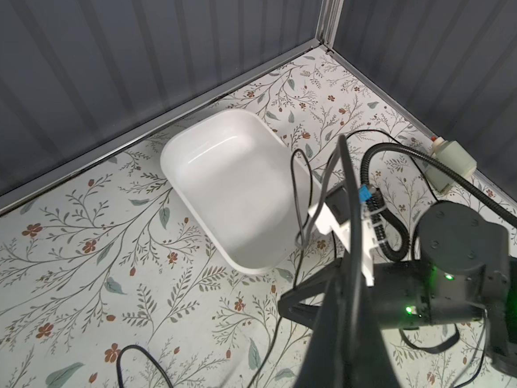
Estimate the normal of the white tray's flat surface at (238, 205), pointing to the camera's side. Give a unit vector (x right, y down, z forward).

(0.02, -0.44, -0.90)

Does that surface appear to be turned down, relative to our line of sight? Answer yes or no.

no

